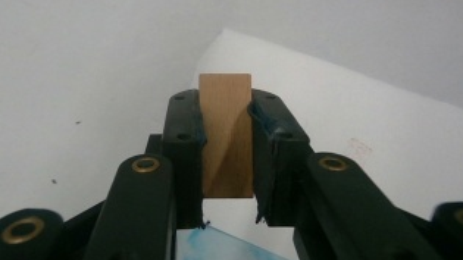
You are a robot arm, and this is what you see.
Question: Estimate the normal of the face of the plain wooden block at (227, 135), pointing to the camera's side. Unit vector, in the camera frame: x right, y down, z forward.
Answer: [0.11, 0.04, -0.99]

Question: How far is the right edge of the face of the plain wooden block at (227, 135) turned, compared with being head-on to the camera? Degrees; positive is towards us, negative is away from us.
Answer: -6

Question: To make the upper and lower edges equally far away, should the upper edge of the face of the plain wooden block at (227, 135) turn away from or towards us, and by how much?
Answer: Turn it away from us by 3 degrees.

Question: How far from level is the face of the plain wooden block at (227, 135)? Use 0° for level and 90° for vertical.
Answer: 17 degrees.

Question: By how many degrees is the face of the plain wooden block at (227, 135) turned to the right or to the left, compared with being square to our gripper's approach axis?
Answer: Right by 2 degrees.

